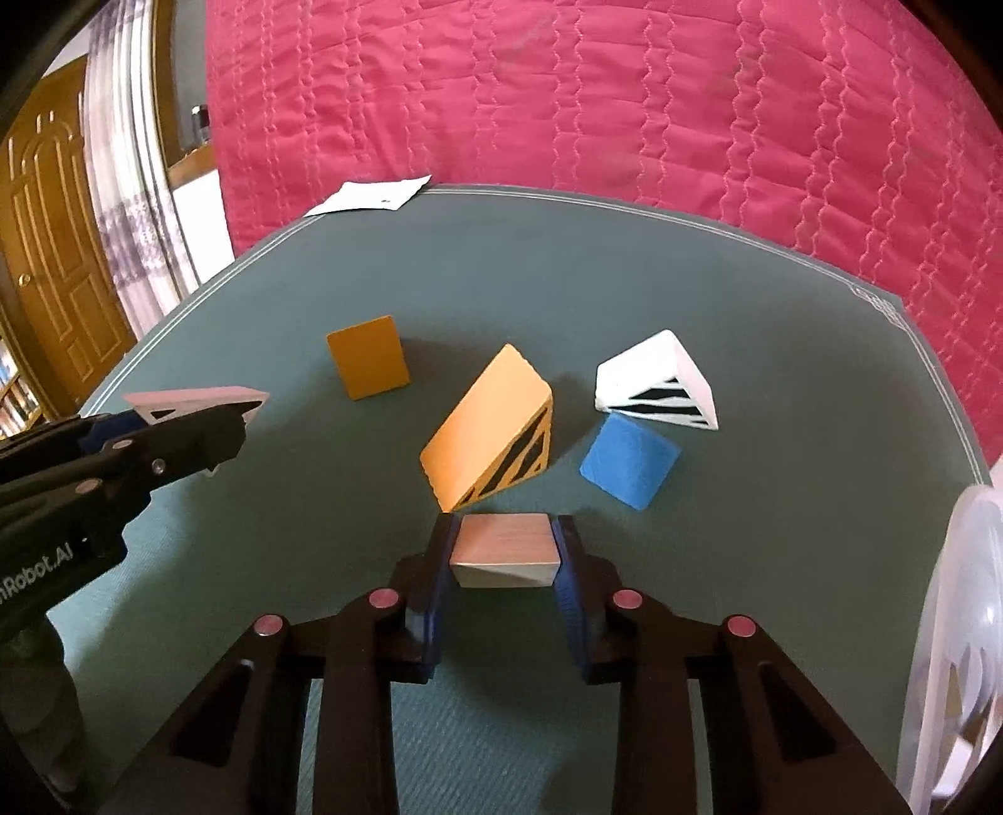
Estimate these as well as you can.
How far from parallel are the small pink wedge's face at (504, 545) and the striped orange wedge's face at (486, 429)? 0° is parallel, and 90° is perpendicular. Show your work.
Normal (right, down, forward): (0.00, -0.94, -0.35)
Other normal: (-0.65, -0.25, -0.72)
Result: 61°.
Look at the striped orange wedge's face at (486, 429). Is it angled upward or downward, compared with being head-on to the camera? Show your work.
Normal (right, down, forward): (-0.65, -0.25, -0.72)
Result: Upward.
